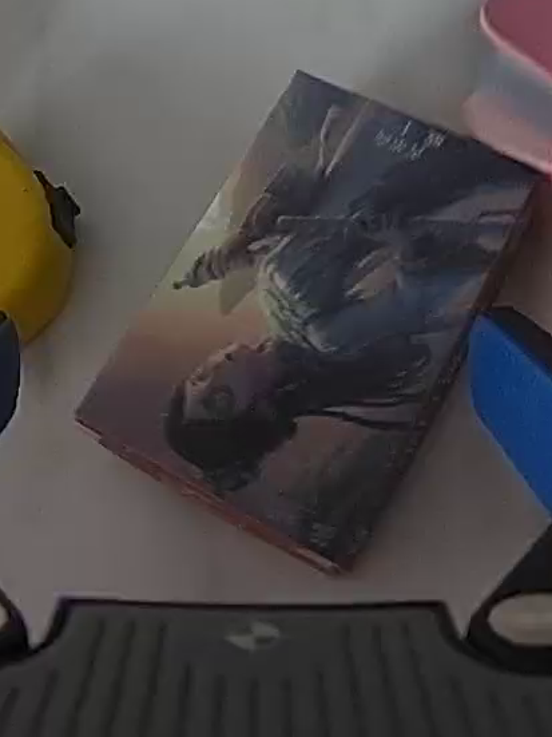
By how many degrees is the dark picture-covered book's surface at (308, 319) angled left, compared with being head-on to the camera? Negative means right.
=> 8
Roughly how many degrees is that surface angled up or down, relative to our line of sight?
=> up by 20°
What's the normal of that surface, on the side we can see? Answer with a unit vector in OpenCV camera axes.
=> (-0.16, -0.29, -0.94)
